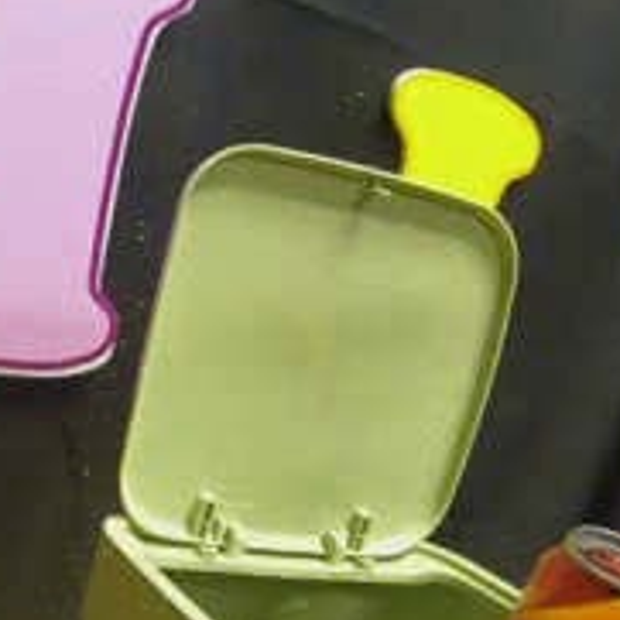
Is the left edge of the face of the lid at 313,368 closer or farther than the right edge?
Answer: closer
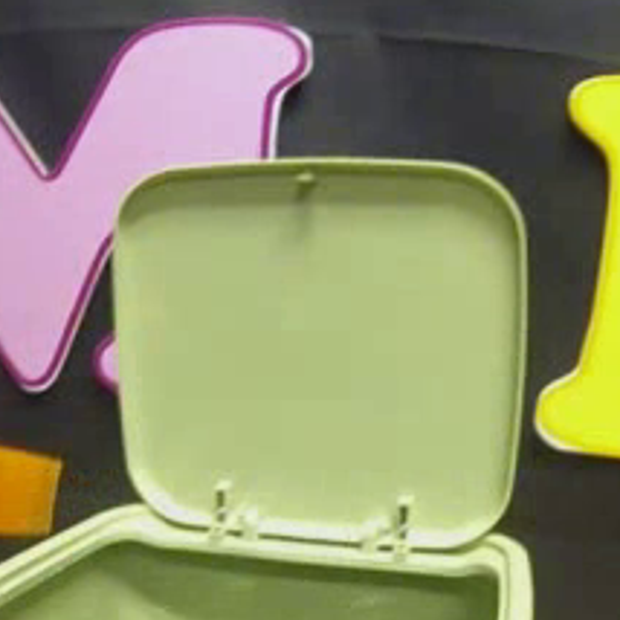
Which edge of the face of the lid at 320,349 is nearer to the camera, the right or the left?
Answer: right
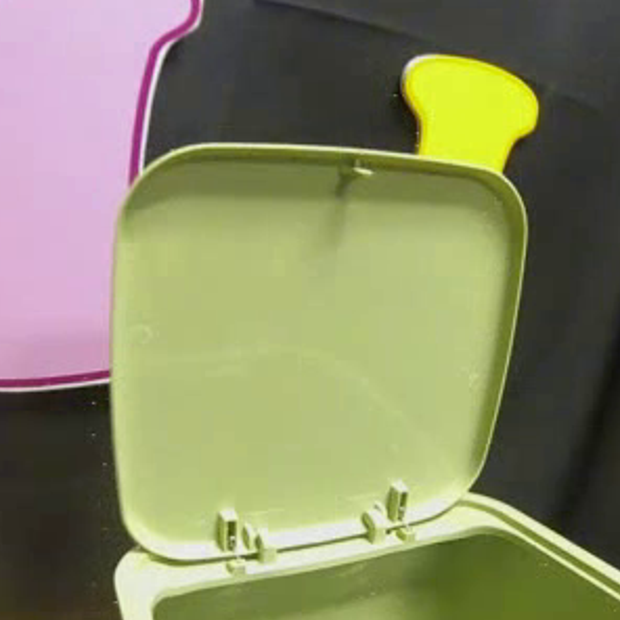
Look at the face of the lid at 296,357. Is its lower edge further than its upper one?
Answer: yes
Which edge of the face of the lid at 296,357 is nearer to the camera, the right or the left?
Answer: left
